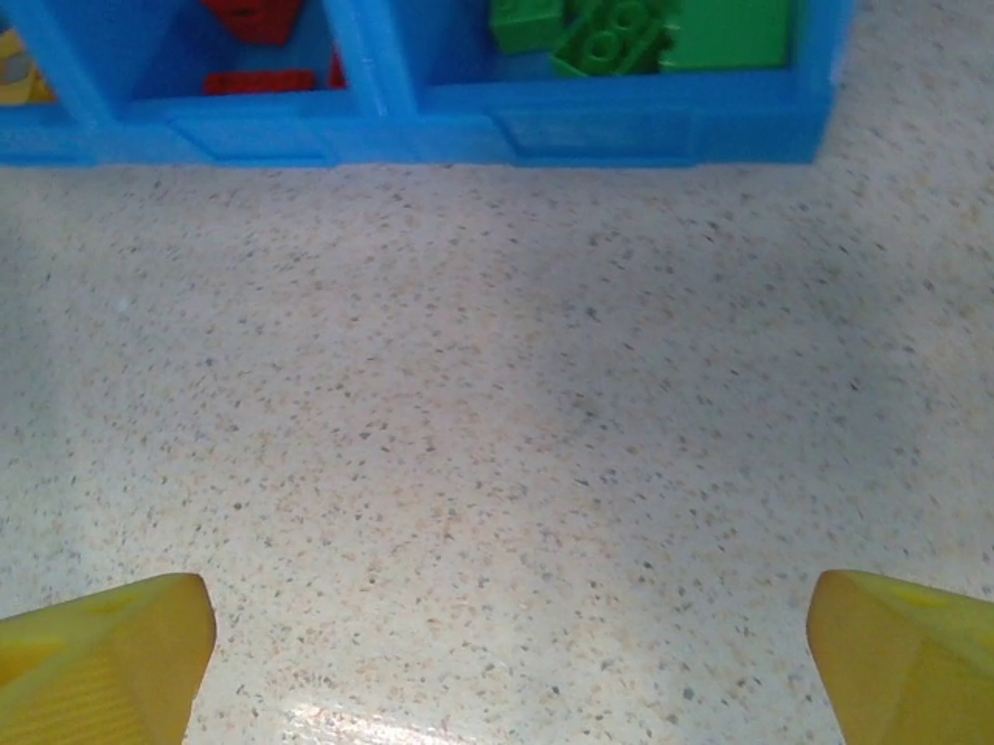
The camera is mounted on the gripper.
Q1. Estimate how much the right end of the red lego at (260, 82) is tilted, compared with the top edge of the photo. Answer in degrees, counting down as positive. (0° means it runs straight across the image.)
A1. -2

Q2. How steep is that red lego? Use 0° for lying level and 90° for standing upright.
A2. 2 deg.

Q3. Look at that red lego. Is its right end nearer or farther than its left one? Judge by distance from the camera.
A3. Nearer.

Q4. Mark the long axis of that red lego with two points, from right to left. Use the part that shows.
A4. (316, 80) and (202, 84)

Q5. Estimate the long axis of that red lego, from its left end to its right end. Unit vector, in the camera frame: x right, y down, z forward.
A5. x=0.92, y=0.15, z=-0.37

